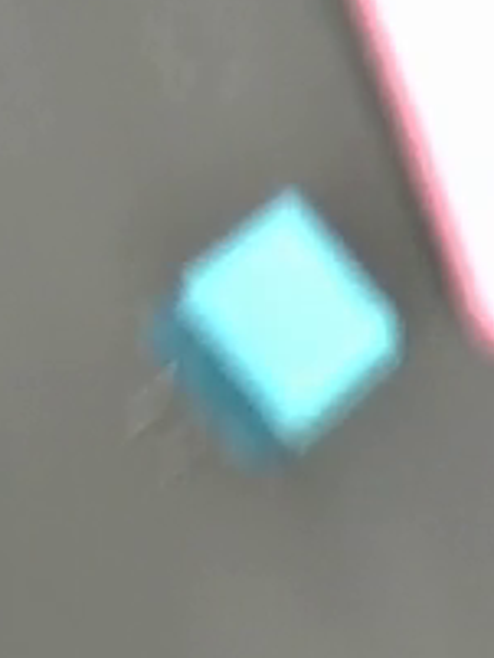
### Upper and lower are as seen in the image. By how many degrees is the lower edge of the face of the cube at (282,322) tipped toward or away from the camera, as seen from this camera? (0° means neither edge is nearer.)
toward by 6°

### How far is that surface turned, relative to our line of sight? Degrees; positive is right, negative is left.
-2

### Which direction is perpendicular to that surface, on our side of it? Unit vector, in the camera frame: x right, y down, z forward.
x=-0.06, y=-0.10, z=-0.99

